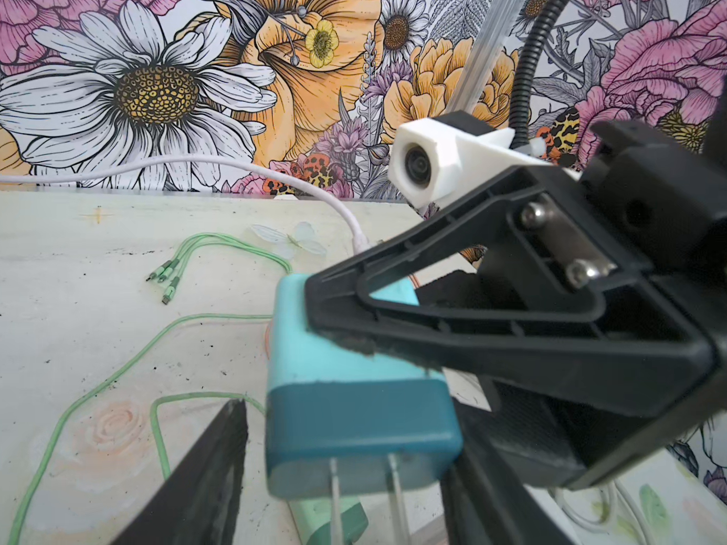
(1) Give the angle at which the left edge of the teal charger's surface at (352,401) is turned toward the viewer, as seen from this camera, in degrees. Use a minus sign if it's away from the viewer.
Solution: 6
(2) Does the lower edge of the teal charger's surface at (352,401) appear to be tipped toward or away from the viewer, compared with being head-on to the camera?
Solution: toward the viewer
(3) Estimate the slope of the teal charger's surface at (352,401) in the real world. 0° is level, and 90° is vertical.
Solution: 24 degrees
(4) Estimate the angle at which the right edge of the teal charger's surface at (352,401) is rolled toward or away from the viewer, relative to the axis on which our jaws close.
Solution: away from the viewer by 5 degrees
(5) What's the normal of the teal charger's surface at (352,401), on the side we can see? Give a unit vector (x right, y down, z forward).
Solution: x=0.13, y=-0.54, z=-0.83
